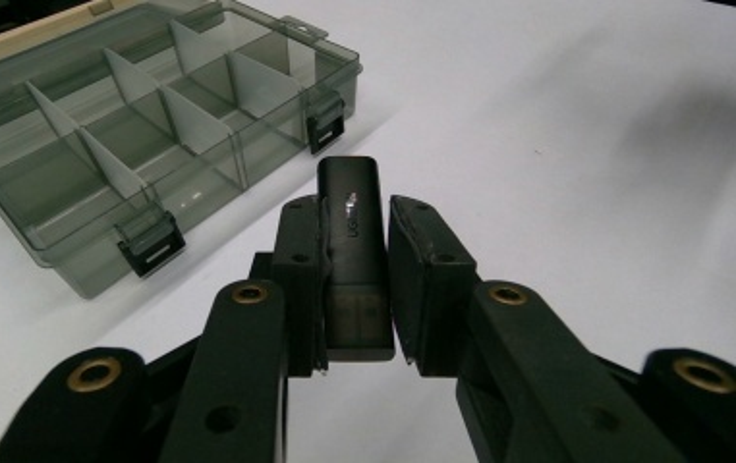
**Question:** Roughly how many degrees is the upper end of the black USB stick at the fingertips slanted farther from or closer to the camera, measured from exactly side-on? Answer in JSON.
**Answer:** {"direction": "farther", "degrees": 24}

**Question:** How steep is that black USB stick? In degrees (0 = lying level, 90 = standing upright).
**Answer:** 13°.

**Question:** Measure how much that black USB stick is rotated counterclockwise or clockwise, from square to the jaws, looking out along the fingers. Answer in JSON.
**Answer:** {"direction": "CCW", "degrees": 2}

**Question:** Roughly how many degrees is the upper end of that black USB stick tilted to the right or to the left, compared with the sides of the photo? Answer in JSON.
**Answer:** {"direction": "left", "degrees": 3}

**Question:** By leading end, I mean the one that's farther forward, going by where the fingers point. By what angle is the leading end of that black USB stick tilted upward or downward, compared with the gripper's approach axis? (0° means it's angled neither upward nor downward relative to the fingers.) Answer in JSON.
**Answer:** {"direction": "up", "degrees": 47}

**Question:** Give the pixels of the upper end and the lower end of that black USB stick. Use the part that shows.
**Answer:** column 348, row 155 and column 360, row 361

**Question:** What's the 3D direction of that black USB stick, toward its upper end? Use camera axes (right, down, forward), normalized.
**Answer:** [-0.06, -0.90, 0.43]

